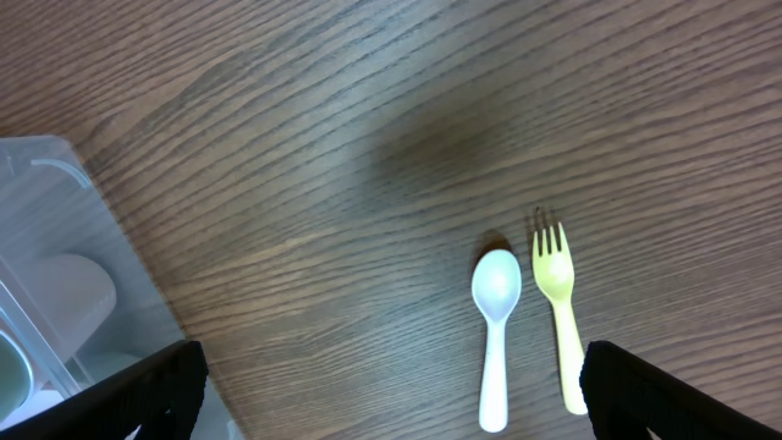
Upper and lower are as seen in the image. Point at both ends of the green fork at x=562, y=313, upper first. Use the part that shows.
x=545, y=224 and x=580, y=413
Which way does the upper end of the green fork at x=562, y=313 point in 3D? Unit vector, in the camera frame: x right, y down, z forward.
(-0.29, -0.91, -0.29)
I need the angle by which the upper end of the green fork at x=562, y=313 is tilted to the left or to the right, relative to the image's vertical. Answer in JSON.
{"direction": "left", "degrees": 11}
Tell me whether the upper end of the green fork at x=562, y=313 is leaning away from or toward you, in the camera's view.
Toward.
